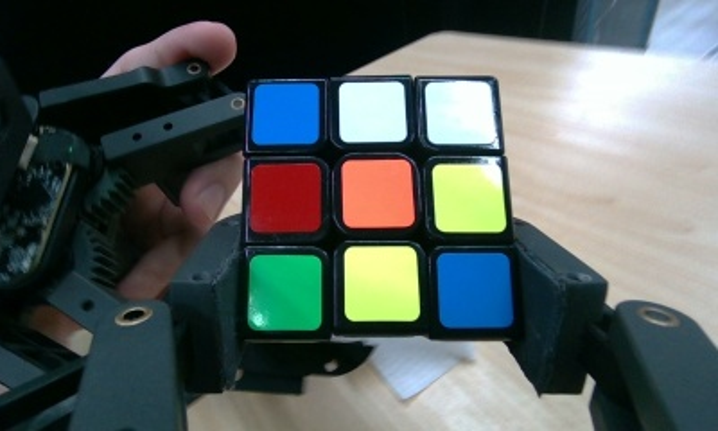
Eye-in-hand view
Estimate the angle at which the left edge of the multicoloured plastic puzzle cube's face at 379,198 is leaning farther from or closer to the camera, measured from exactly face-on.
6 degrees closer to the camera

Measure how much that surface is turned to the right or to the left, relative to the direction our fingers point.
1 degree to the left

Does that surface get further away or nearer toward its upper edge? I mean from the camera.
Further away

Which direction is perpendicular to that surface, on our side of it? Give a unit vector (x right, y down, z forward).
[0.04, -0.19, -0.98]

